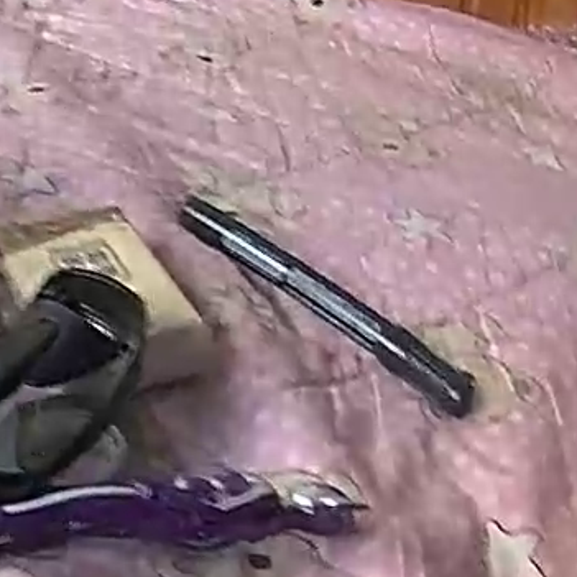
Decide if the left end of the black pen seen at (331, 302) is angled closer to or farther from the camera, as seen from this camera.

farther from the camera

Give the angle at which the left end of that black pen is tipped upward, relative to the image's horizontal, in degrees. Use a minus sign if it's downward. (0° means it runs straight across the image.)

34

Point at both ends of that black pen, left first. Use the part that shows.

(181, 207) and (472, 407)

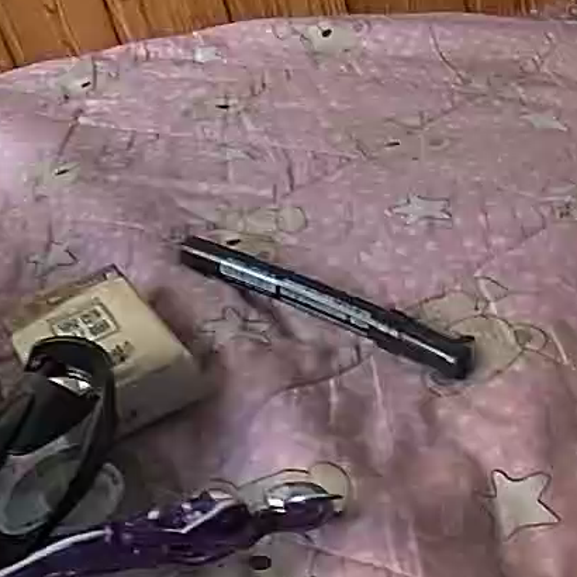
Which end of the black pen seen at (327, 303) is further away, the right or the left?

the left end

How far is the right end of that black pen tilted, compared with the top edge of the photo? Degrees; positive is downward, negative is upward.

23

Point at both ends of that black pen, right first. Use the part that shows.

(470, 368) and (179, 247)

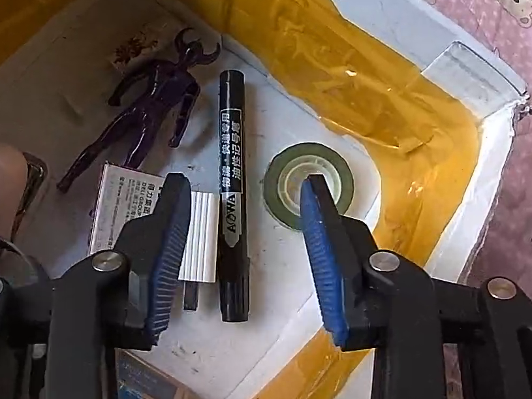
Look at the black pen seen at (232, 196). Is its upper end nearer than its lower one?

no

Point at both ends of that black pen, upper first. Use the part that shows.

(231, 70) and (235, 321)

